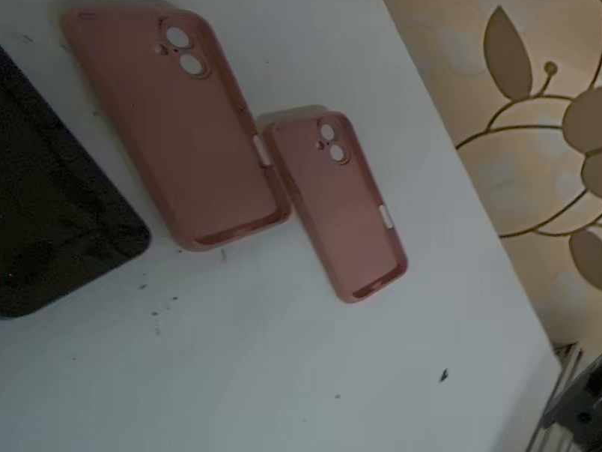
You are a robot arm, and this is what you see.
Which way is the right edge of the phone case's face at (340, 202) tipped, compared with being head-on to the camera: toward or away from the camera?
Away from the camera.

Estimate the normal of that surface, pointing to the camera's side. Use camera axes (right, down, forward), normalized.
(0.63, -0.24, -0.74)

